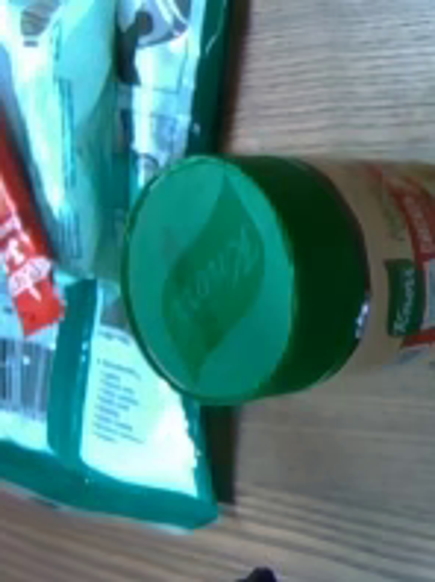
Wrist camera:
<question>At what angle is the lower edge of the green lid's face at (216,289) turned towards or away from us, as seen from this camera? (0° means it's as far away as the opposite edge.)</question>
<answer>away from us by 8 degrees</answer>
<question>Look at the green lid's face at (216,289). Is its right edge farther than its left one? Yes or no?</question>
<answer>no</answer>
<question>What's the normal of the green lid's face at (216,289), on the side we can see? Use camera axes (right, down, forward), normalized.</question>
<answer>x=-0.79, y=0.08, z=-0.61</answer>
